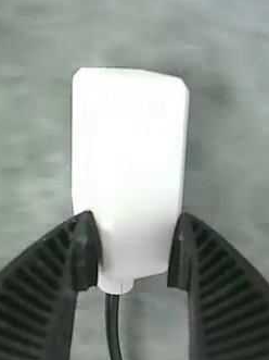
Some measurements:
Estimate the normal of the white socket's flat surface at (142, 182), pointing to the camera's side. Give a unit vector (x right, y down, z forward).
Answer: x=0.24, y=0.33, z=-0.91
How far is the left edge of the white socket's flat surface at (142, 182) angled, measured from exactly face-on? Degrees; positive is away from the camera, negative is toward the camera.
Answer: -16
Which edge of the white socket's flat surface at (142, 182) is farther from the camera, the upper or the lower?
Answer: the lower edge
